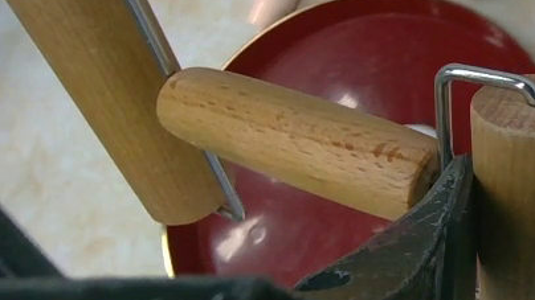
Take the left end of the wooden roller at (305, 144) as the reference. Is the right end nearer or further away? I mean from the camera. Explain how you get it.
Ends: right (430, 189); left (160, 91)
Axis, left to right (right, down, forward): x=0.69, y=0.30, z=-0.65
Result: Nearer
